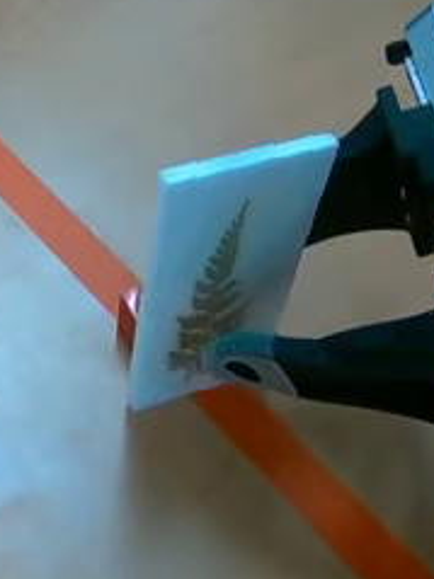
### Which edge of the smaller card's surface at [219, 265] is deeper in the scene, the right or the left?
right

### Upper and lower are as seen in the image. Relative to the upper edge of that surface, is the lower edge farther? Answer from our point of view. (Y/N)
Y

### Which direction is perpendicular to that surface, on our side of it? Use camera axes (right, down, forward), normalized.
[0.44, 0.71, -0.55]

